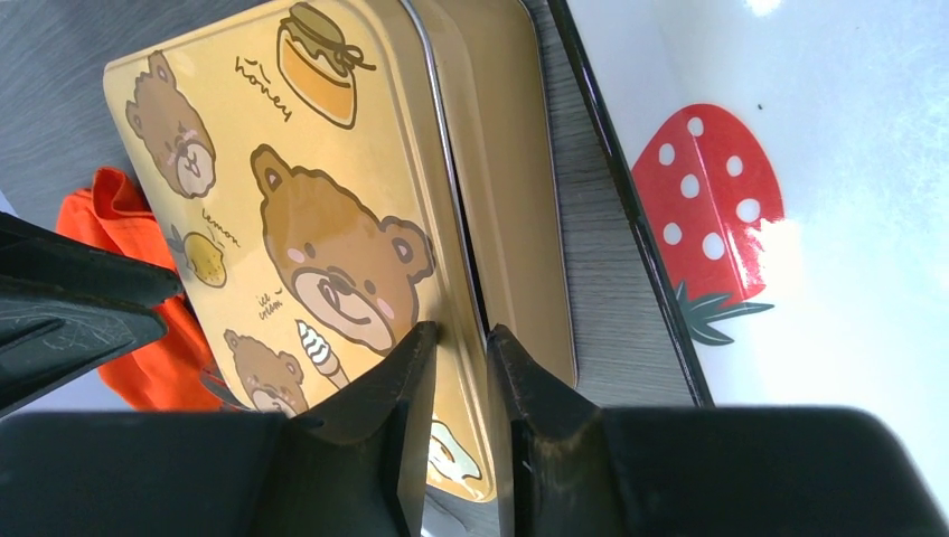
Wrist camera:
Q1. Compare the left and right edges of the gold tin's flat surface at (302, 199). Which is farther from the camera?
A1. Left.

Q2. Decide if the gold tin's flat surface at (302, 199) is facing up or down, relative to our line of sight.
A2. Down.

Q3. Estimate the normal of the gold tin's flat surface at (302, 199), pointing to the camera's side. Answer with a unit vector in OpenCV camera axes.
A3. x=-0.53, y=0.45, z=-0.72

